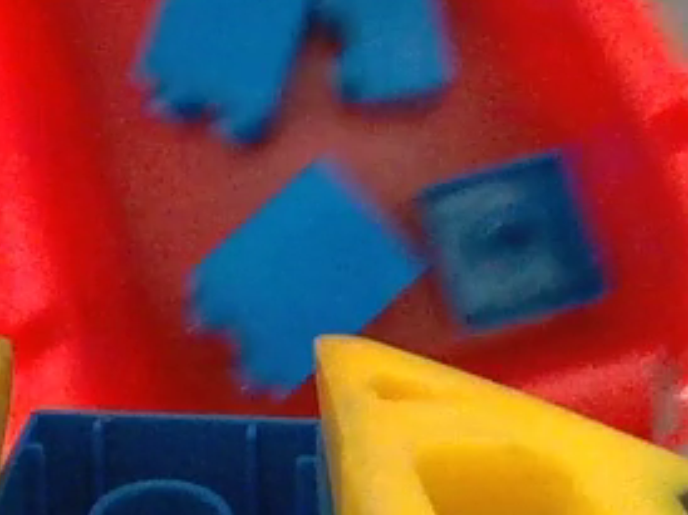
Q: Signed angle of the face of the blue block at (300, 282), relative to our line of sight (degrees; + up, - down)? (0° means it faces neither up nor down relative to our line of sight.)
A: 1
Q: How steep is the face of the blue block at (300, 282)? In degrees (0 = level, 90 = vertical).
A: 3 deg
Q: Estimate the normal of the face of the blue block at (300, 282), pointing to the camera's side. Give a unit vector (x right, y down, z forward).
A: [0.01, -0.05, -1.00]
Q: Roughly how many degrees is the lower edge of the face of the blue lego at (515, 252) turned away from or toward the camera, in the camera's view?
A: Toward by 3 deg
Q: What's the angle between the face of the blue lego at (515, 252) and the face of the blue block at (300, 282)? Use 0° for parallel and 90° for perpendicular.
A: 9 deg
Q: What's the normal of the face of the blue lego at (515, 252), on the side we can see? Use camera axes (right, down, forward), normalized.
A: [-0.14, -0.05, -0.99]
